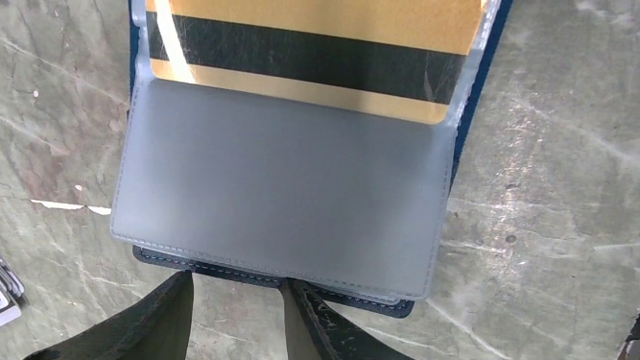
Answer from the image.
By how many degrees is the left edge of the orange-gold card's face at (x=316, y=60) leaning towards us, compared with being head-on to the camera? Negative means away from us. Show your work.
Normal (right, down, forward): x=-0.08, y=0.39, z=-0.92
Result: -5
